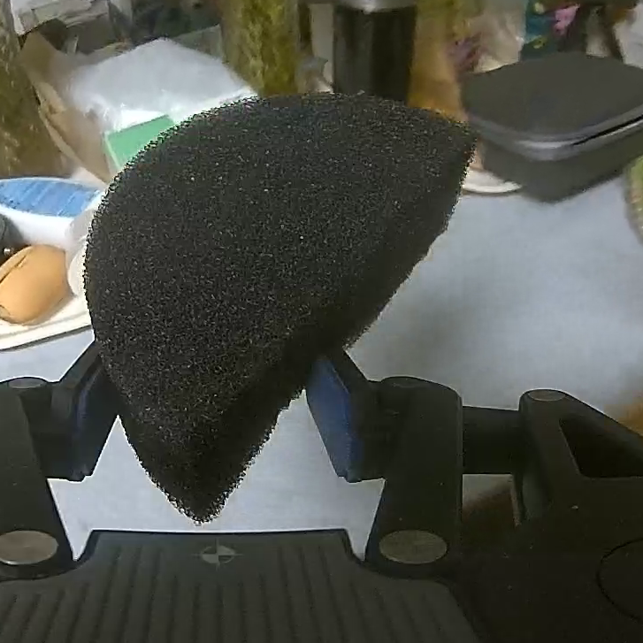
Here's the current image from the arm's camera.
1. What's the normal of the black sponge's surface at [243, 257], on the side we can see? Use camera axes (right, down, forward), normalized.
(0.10, -0.61, -0.79)
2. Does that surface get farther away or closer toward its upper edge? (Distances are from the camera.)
farther away
